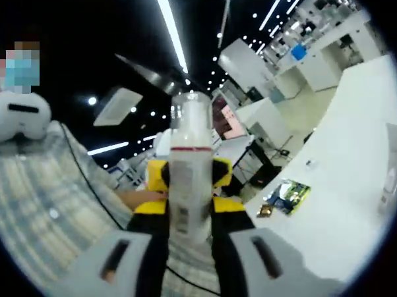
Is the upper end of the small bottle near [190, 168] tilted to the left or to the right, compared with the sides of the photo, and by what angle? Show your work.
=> Ends: upper [190, 92]; lower [189, 244]
Result: 0 degrees
